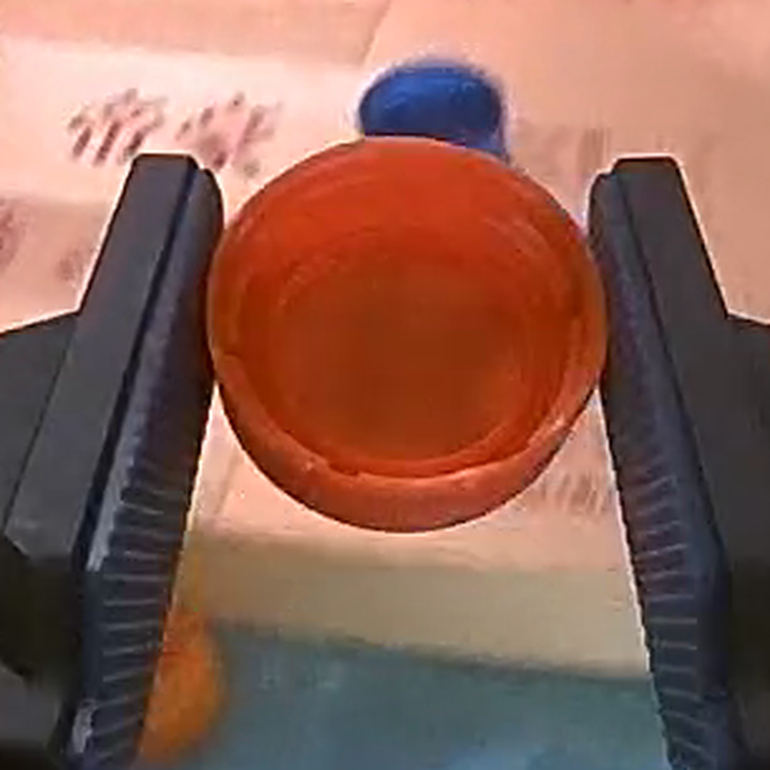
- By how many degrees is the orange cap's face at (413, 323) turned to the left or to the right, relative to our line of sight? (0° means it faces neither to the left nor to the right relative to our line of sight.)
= Left by 4 degrees.
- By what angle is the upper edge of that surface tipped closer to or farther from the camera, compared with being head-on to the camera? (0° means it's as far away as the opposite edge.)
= Farther by 5 degrees.
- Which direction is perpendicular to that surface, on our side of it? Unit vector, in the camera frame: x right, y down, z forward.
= [-0.09, -0.05, -0.99]
